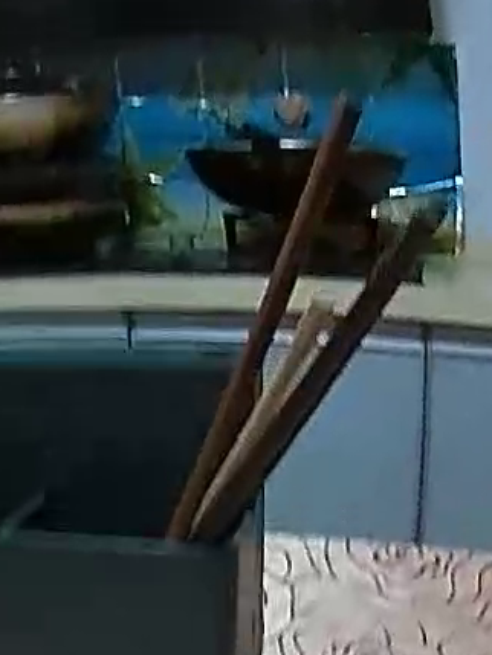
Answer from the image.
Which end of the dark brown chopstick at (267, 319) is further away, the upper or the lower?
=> lower
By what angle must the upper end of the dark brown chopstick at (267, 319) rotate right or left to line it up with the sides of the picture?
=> turn it left by 22°
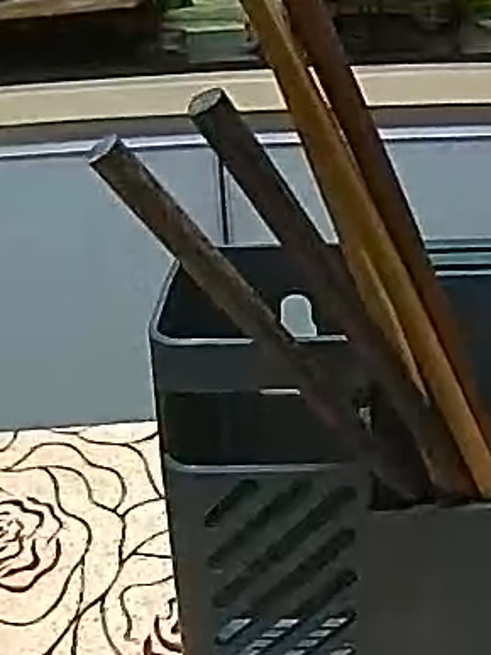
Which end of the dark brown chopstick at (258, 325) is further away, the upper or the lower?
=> lower
